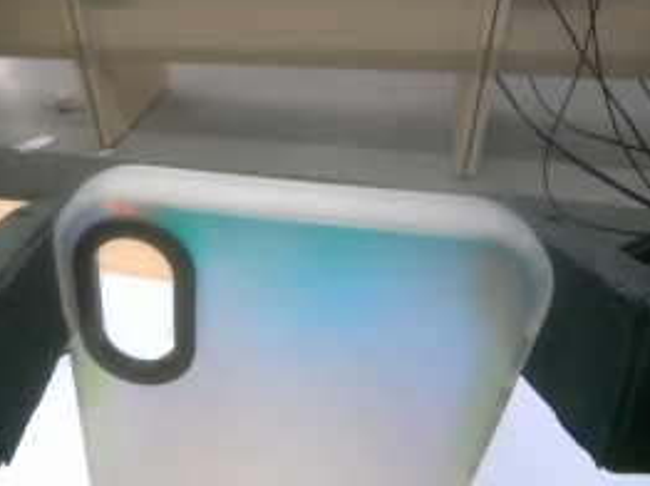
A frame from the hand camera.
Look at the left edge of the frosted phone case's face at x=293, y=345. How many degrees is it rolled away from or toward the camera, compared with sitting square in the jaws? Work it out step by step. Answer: Normal (right, down, forward): (0.05, 0.50, -0.86)
Line between the fingertips: (0.98, 0.00, 0.18)
Result: 6 deg away from the camera.
